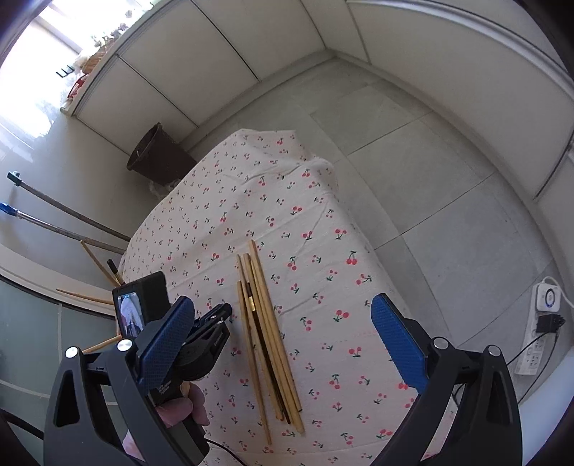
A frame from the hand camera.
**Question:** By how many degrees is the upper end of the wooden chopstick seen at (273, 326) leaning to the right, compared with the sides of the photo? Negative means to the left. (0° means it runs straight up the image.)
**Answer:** -17

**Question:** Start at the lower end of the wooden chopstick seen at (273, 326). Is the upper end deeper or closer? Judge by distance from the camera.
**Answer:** deeper

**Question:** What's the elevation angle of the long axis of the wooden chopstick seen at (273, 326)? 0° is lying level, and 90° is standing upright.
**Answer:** 1 deg

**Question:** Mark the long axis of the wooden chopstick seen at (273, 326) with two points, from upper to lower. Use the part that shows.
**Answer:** (250, 240) and (300, 410)

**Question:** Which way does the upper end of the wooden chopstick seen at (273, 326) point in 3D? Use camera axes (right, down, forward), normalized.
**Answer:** x=-0.29, y=-0.81, z=0.51

